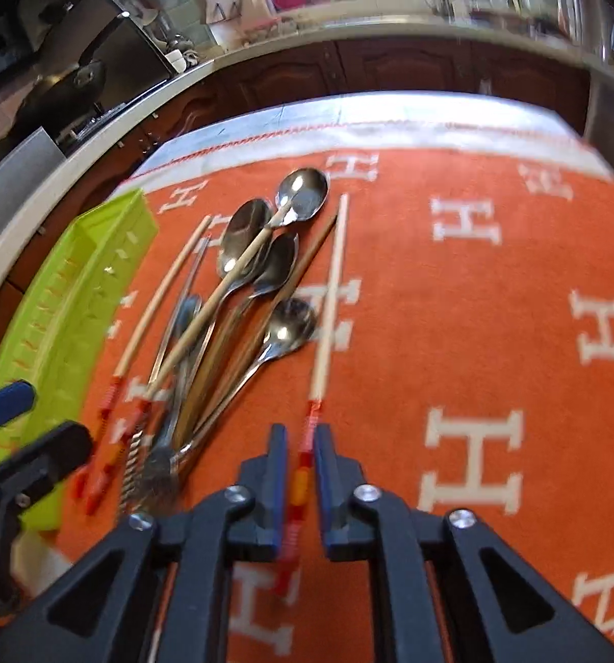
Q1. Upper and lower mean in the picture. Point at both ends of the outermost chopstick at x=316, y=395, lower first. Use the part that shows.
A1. x=279, y=595 and x=346, y=193

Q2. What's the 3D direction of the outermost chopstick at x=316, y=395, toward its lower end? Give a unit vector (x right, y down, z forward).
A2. [-0.16, 0.86, -0.48]

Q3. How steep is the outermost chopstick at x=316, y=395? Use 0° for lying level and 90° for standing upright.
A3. 0°.

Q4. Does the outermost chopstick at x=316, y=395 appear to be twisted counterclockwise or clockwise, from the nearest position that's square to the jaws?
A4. Clockwise.

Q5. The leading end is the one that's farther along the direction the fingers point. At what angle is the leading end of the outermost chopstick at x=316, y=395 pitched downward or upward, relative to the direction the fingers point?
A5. Upward by 50°.

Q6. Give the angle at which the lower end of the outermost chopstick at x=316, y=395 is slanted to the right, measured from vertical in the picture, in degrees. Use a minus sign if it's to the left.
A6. -9

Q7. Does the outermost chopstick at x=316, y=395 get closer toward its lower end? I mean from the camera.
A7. Yes.

